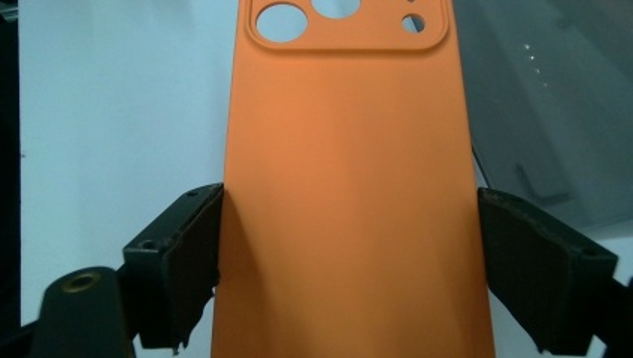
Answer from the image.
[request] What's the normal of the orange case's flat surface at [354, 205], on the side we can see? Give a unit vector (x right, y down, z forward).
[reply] (0.00, -0.24, -0.97)
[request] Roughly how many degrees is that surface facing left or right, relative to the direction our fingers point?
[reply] Left by 1°
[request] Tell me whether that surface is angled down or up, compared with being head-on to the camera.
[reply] Up
